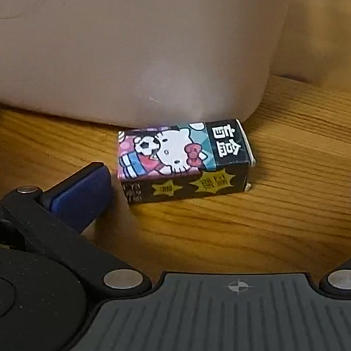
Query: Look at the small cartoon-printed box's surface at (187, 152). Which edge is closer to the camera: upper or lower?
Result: the lower edge
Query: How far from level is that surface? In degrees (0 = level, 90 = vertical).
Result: 1 degree
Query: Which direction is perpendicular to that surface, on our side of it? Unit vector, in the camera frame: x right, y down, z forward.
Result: (-0.03, -0.56, -0.83)
